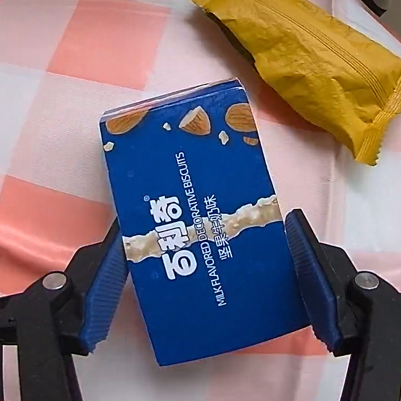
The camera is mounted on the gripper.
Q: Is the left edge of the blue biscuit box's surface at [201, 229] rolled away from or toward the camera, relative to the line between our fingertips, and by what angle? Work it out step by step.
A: Normal (right, down, forward): x=-0.01, y=-0.07, z=-1.00
Line between the fingertips: x=1.00, y=0.01, z=-0.02
Result: 0 deg
